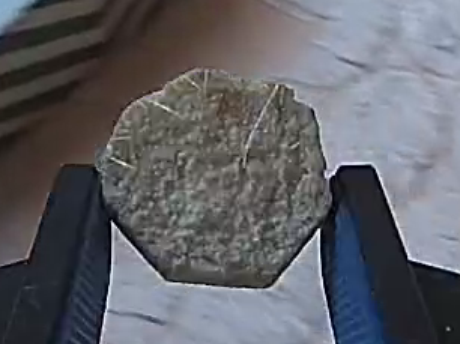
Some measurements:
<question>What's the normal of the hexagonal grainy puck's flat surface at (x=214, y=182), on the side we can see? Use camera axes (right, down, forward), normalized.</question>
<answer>x=-0.07, y=-0.15, z=-0.99</answer>
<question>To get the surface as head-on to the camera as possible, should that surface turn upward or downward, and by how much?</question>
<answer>Turn it down by 8 deg</answer>
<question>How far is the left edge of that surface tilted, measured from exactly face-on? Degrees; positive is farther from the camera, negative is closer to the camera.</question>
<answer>5</answer>
